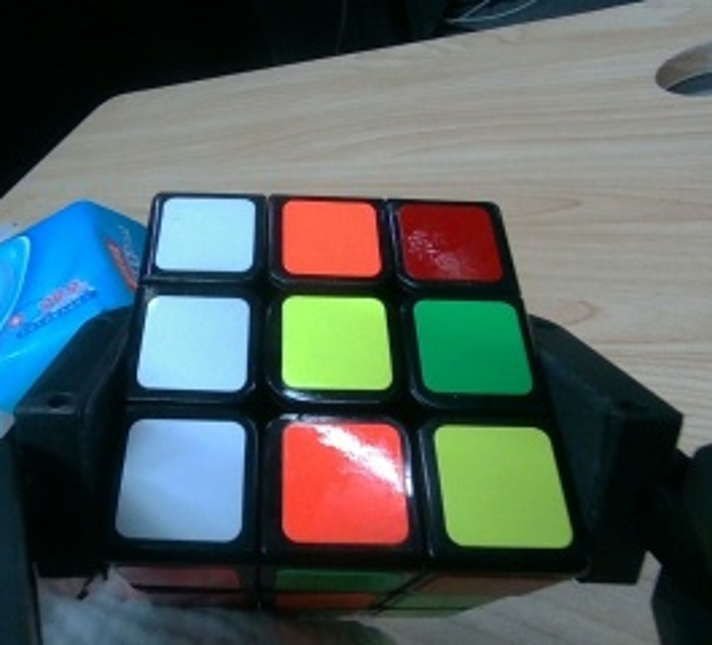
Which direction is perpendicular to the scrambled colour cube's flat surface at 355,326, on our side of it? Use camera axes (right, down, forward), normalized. x=0.12, y=-0.55, z=-0.82
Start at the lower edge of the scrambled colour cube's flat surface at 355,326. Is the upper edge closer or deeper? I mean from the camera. deeper
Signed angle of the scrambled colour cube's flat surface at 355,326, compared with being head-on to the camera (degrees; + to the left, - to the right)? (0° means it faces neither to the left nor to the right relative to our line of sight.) -9
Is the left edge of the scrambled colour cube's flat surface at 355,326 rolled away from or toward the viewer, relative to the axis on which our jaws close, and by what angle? 1° away
